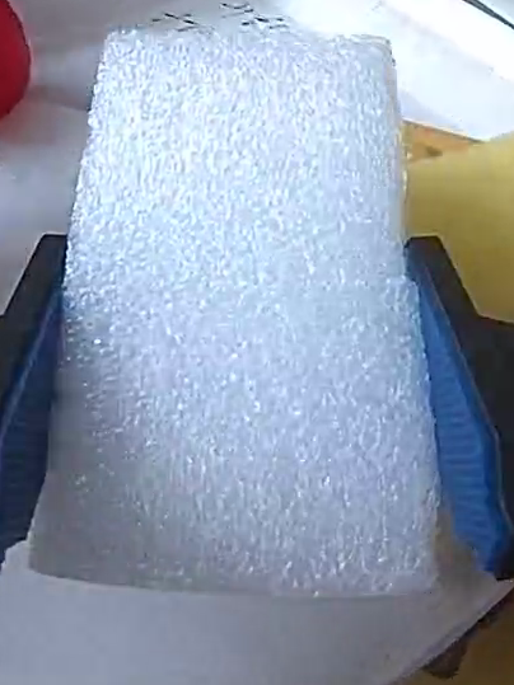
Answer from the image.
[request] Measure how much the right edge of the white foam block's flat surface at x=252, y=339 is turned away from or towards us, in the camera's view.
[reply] 1 degree towards.
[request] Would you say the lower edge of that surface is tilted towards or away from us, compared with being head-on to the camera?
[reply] Towards.
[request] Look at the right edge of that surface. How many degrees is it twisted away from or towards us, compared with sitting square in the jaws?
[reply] 2 degrees towards.
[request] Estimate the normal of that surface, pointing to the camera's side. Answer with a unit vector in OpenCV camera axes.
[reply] (-0.02, -0.26, -0.96)
